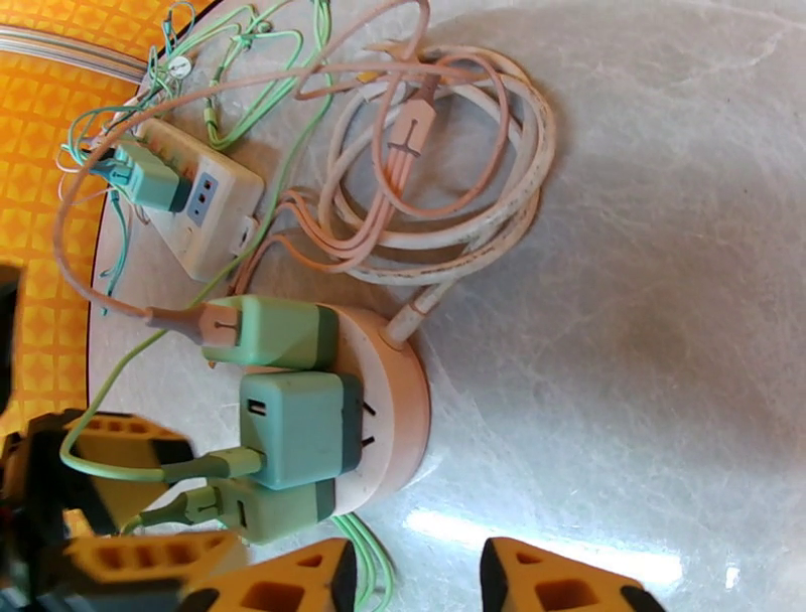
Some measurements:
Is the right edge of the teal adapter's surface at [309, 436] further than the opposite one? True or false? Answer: true
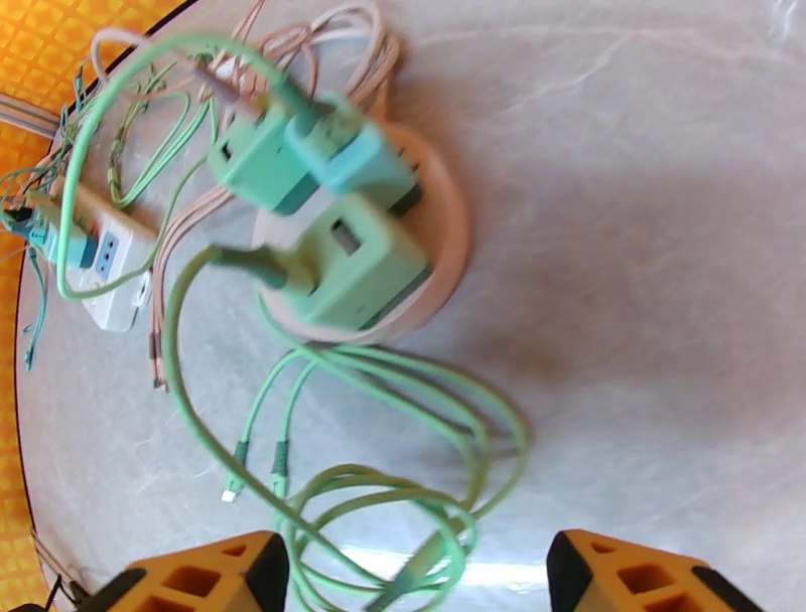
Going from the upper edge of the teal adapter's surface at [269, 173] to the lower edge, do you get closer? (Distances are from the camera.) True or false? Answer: false
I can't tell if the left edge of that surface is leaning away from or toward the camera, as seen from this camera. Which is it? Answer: toward
